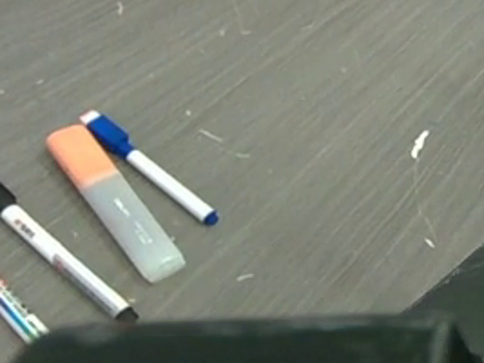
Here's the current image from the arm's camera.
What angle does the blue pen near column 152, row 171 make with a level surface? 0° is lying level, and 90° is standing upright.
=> 3°
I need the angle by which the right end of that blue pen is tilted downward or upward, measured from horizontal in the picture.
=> Downward by 39°
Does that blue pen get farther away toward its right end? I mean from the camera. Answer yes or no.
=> No
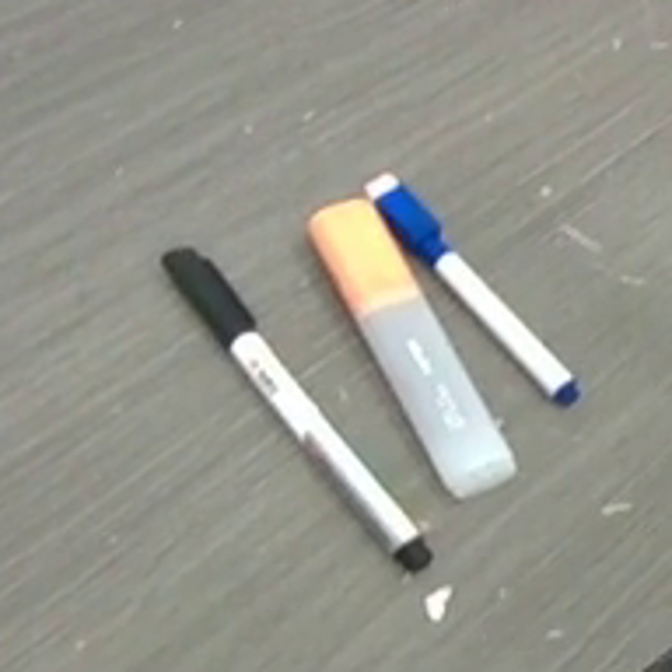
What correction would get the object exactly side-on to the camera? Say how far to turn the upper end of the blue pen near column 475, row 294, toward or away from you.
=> Turn it toward me by 23°
